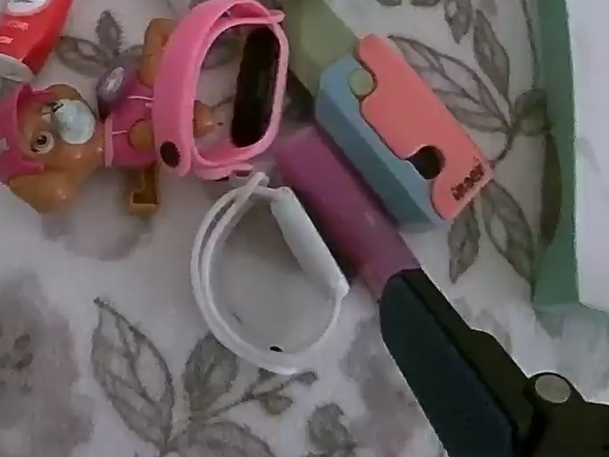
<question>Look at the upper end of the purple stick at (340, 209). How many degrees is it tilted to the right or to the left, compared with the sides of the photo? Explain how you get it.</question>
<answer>Ends: upper (283, 132); lower (394, 286)
Result: Left by 36°.</answer>
